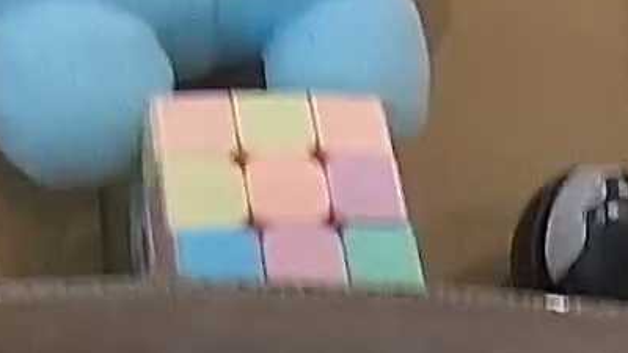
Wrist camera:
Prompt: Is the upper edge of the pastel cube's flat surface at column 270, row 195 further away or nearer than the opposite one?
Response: Further away

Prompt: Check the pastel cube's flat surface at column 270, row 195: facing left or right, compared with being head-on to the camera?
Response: Right

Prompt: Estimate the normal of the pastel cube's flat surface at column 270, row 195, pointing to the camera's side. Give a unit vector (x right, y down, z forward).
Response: [0.26, -0.60, -0.76]

